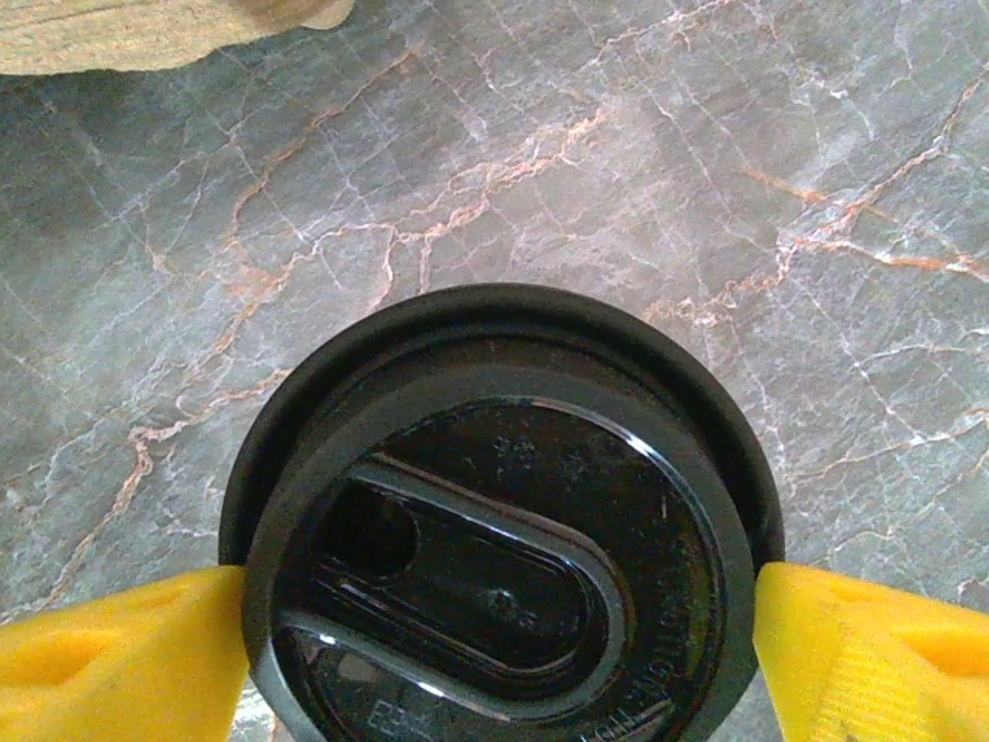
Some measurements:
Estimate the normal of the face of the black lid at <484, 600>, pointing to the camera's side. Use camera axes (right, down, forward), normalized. (0.02, 0.15, -0.99)
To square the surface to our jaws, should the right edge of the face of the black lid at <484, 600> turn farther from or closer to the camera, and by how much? Turn it 2 degrees closer to the camera
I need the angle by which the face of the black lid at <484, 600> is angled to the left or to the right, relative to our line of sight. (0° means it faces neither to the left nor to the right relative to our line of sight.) 1 degree right
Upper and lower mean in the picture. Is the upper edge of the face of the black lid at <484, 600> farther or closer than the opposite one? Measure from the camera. Closer
